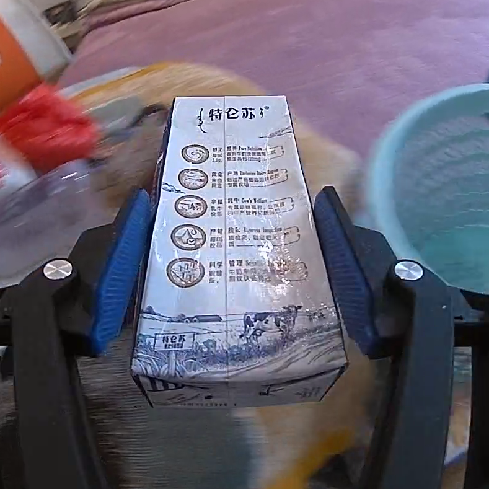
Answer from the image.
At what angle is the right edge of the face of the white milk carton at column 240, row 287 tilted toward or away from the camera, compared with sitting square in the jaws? 3 degrees away from the camera
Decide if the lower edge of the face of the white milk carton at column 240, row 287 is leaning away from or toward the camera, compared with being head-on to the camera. toward the camera
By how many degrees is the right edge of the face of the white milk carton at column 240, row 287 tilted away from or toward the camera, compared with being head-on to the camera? 5 degrees away from the camera
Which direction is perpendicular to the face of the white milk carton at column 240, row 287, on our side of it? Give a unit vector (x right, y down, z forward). (0.08, -0.62, -0.78)
